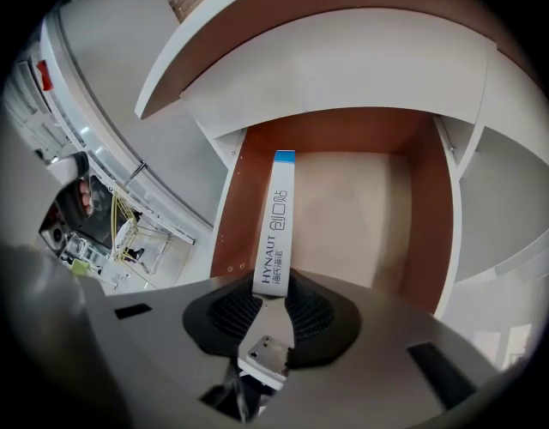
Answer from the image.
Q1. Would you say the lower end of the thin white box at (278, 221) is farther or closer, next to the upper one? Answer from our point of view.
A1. Closer

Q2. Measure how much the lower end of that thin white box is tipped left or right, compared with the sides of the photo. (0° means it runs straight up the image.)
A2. Left by 6°

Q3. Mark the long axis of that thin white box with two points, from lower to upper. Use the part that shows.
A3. (270, 295) and (285, 149)

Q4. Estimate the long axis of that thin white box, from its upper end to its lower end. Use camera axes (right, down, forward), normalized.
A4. x=-0.10, y=0.86, z=-0.50

